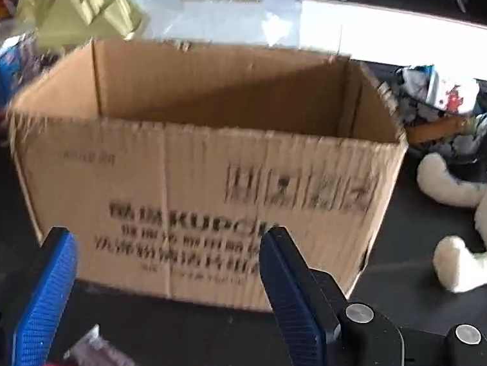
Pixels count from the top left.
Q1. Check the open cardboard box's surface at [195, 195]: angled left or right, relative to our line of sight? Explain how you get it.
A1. Normal (right, down, forward): (-0.08, 0.61, -0.79)
Result: left

